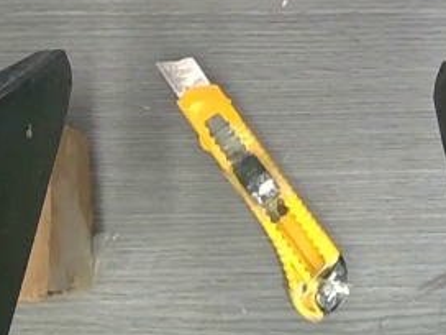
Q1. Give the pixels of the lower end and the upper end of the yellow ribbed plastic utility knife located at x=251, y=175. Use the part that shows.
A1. x=340, y=304 and x=170, y=56

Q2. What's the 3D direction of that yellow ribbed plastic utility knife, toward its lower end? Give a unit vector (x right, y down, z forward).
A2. (0.57, 0.82, 0.02)

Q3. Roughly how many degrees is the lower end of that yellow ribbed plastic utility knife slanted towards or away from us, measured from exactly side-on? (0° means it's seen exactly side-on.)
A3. 3 degrees away

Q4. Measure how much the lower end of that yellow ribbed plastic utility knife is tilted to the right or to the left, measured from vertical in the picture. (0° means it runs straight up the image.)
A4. 34 degrees right

